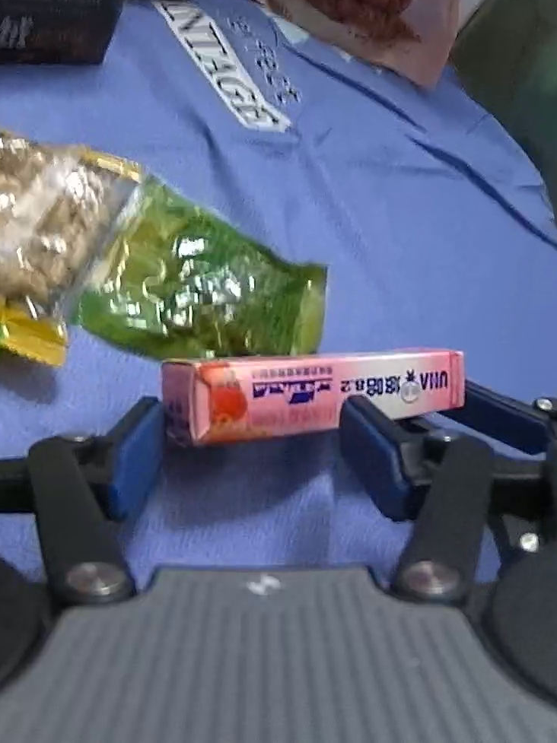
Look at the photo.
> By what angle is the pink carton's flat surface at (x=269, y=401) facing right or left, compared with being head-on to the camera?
Right by 32°
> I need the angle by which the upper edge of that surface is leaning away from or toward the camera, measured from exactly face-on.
Toward by 7°
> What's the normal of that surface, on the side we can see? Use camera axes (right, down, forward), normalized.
x=0.54, y=0.06, z=-0.84
